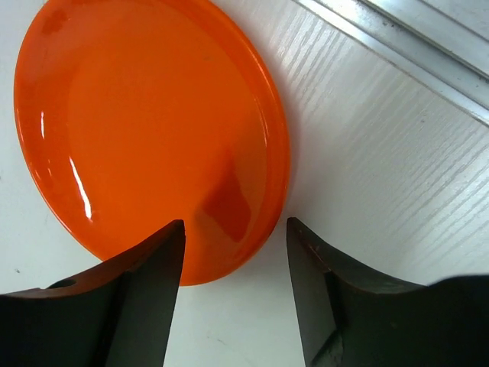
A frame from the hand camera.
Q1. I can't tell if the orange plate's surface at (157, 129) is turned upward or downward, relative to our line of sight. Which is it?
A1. Down

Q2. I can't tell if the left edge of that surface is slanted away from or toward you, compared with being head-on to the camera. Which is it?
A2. Away

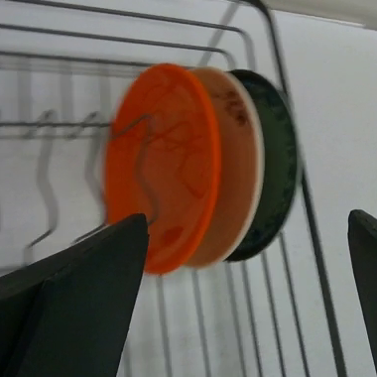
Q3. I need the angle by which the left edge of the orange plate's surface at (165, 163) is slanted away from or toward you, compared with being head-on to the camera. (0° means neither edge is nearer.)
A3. 58 degrees away

